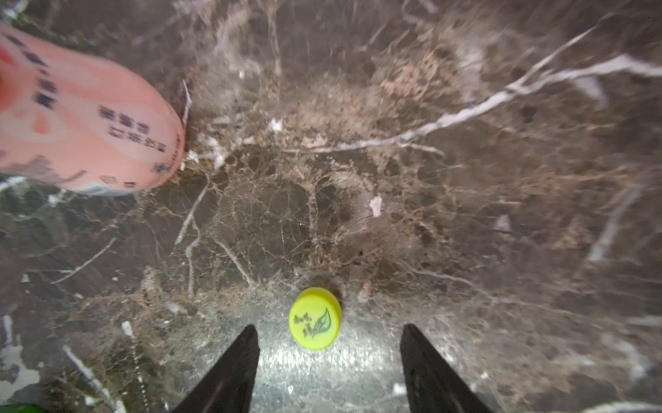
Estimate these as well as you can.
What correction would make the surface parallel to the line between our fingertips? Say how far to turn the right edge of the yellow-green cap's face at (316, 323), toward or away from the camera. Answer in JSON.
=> {"turn": "away", "degrees": 8}
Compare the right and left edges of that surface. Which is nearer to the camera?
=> Right
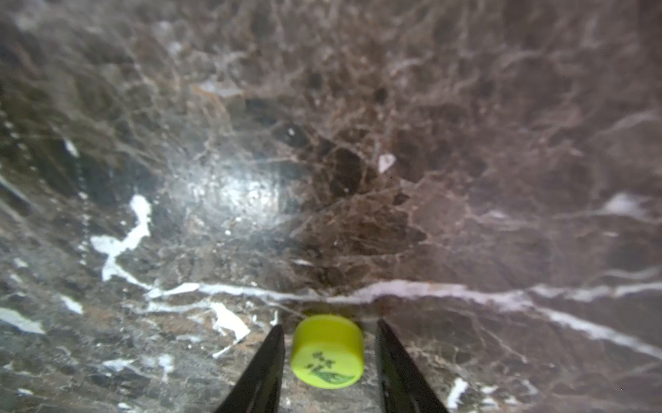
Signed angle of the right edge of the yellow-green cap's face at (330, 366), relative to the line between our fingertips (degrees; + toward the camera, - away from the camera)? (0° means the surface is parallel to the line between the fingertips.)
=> 2
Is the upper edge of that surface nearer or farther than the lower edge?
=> Nearer
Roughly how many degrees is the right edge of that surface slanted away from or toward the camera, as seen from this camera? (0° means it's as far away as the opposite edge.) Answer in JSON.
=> {"direction": "toward", "degrees": 4}
